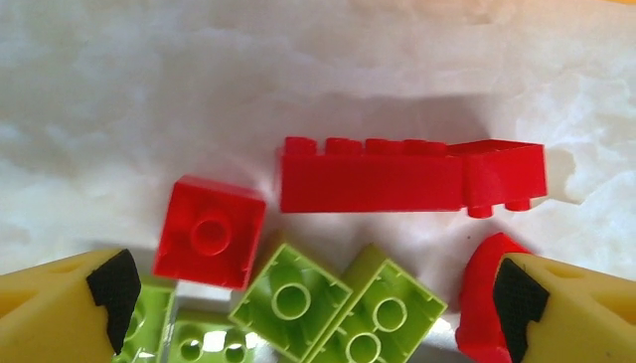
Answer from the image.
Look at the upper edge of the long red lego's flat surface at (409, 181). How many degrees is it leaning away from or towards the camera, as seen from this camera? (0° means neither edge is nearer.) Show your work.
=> Normal (right, down, forward): (0.19, 0.14, -0.97)
Result: 9 deg towards the camera.
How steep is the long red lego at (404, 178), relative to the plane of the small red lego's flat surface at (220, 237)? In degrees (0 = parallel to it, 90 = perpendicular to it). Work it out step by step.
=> Ends: right (545, 175); left (280, 179)
Axis, left to right (right, down, forward): (0.98, -0.01, 0.19)
Other normal: (0.13, 0.14, -0.98)
Result: 4 deg.
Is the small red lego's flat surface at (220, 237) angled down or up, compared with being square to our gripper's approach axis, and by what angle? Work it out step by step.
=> Normal (right, down, forward): (0.13, 0.14, -0.98)
Fingers: (-0.01, -0.56, 0.83)
Result: 26 deg up.
